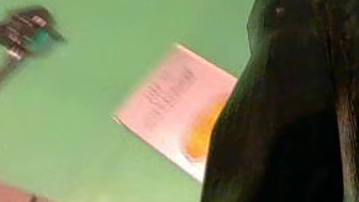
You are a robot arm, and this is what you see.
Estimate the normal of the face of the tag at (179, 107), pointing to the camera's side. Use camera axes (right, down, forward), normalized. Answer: (-0.18, -0.40, -0.90)
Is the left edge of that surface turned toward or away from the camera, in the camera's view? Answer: Away from the camera.
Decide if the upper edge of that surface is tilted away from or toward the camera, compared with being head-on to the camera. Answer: Away from the camera.
